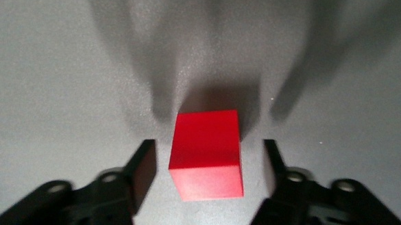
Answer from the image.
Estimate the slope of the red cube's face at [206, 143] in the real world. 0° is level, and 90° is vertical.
90 degrees

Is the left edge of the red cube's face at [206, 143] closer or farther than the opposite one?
Farther

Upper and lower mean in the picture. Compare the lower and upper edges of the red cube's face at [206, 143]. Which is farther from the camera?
The upper edge

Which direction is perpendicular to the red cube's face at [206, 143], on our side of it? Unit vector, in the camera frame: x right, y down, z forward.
x=-0.16, y=-0.67, z=-0.73

